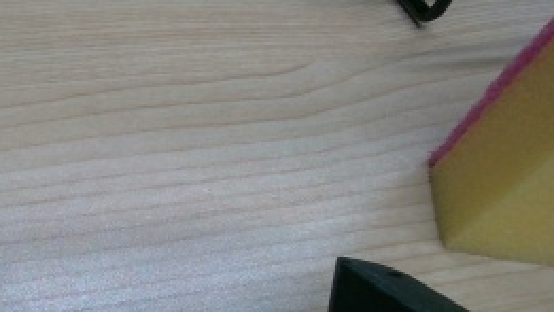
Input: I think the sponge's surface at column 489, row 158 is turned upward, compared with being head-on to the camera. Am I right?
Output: Yes.
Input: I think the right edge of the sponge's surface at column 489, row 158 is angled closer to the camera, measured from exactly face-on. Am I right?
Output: Yes.
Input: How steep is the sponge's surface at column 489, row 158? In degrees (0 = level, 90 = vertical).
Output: 88 degrees.
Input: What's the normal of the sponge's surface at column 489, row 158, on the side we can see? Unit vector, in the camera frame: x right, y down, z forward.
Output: (-0.97, -0.16, -0.21)
